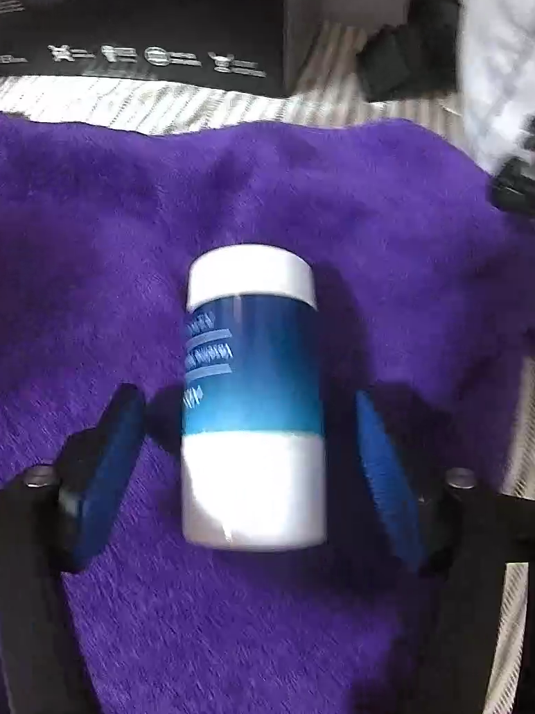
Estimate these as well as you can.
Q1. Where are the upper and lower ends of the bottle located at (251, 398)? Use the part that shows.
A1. (254, 245) and (247, 550)

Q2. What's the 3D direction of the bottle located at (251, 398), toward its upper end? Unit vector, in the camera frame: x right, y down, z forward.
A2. (0.01, -0.96, 0.28)

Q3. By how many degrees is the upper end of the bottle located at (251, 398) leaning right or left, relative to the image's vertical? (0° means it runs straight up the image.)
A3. right by 1 deg

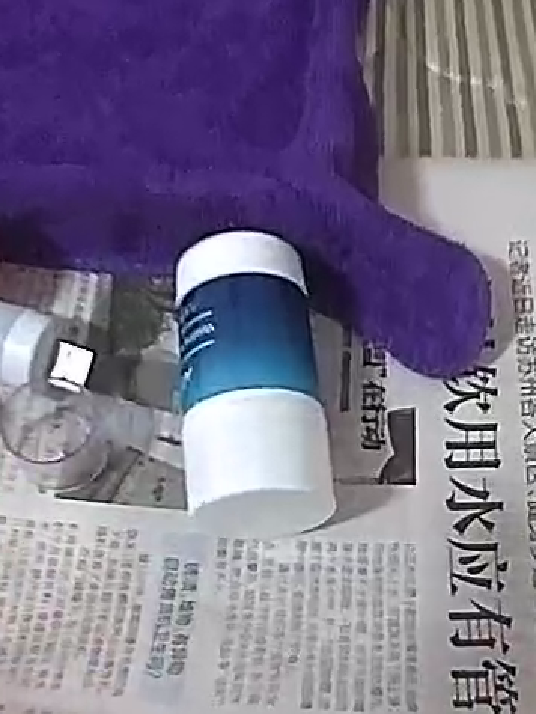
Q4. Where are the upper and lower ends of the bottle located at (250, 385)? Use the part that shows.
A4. (234, 231) and (269, 538)

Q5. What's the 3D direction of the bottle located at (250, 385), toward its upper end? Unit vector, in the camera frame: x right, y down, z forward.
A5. (-0.11, -0.88, 0.46)

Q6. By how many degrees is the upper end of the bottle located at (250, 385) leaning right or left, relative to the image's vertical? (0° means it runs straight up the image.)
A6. left by 6 deg

